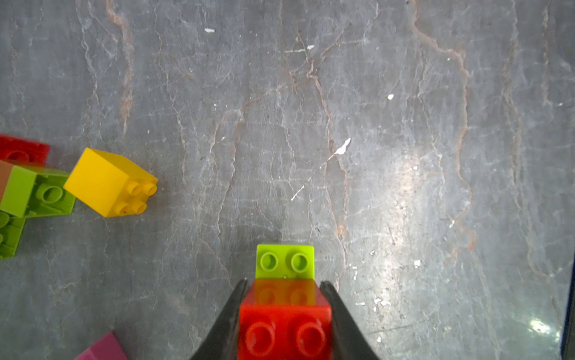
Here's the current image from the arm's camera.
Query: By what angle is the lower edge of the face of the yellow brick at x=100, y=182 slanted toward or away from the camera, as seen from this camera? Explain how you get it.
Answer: Normal (right, down, forward): x=-0.04, y=-0.06, z=-1.00
Result: toward by 4°
